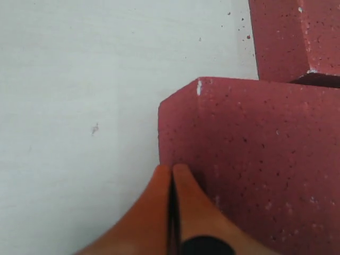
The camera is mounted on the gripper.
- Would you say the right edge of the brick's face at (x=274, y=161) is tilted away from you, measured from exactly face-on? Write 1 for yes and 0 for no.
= 1
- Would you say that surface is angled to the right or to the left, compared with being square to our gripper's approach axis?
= Right.
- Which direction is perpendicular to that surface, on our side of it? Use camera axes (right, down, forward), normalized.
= [0.37, -0.11, -0.92]
